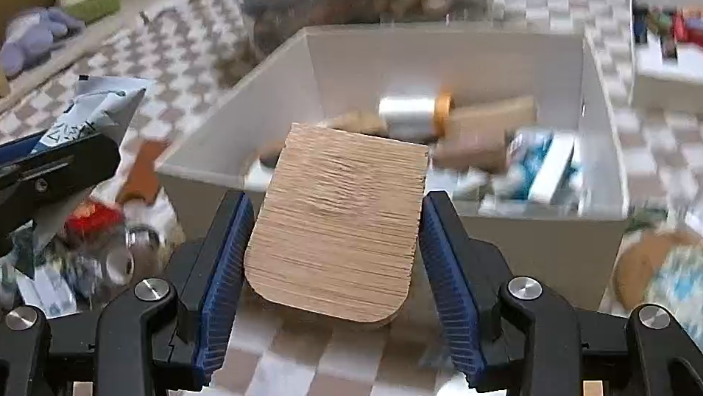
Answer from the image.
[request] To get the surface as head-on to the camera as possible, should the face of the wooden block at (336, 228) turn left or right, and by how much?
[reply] Turn it 2° right.
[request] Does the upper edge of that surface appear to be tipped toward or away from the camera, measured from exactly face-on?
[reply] Away.
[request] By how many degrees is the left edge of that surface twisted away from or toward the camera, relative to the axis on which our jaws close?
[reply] 2° away.
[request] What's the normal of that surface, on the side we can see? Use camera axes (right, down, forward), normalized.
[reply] (-0.01, -0.45, -0.89)
